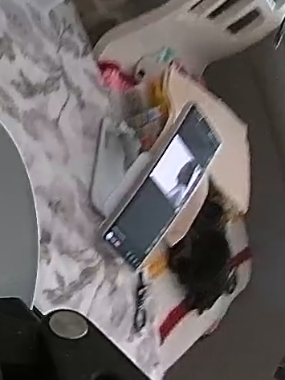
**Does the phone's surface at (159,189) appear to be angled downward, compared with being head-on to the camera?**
yes

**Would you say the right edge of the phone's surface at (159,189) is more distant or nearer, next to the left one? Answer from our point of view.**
more distant

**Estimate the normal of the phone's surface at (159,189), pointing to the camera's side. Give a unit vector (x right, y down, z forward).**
(0.61, 0.30, -0.73)

